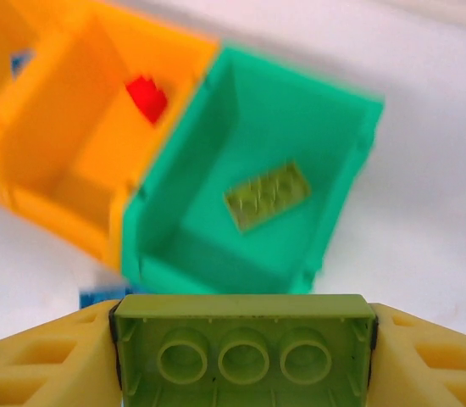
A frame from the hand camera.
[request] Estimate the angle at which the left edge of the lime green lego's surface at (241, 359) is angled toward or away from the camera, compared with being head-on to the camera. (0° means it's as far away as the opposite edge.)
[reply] away by 1 deg
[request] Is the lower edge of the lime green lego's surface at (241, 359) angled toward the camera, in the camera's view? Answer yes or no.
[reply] no
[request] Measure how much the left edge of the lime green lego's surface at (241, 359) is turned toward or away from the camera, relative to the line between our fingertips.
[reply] 0 deg
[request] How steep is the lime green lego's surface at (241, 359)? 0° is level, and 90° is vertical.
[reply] 26 deg
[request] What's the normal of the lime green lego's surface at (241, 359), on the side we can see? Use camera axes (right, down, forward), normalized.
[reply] [-0.03, 0.16, -0.99]
